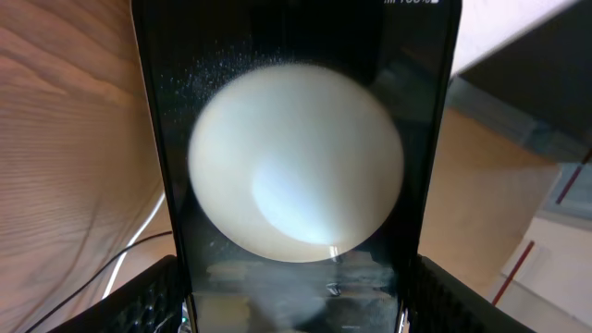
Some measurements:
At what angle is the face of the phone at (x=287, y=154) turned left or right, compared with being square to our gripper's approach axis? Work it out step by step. Normal (right, down, forward): [0.00, 0.33, -0.94]
Fingers: [0.01, -0.44, 0.90]
Result: 0°.
